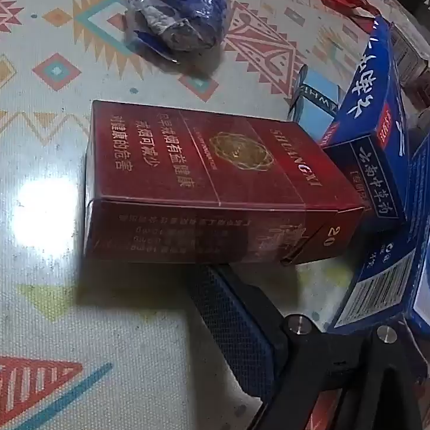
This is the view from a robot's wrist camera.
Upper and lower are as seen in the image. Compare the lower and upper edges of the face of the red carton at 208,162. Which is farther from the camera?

upper

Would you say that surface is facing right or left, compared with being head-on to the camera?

right

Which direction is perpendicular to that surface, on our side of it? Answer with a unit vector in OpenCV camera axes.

(0.31, -0.72, -0.62)

